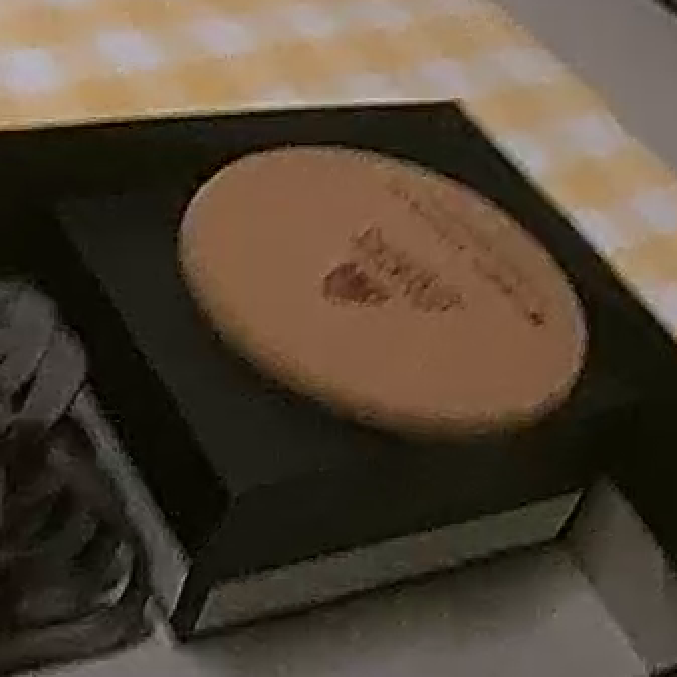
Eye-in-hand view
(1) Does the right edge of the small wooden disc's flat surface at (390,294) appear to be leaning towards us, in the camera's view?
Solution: Nope
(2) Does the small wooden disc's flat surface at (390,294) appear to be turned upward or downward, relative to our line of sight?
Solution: Up
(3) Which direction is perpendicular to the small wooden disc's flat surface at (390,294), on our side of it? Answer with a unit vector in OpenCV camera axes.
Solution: (0.29, -0.73, -0.61)
